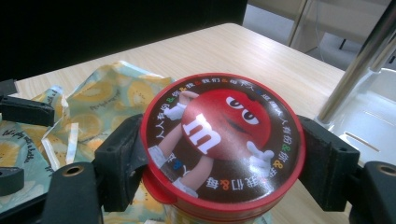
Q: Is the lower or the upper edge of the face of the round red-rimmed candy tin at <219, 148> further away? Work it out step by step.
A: Normal (right, down, forward): x=0.02, y=-0.62, z=-0.78
Result: Upper.
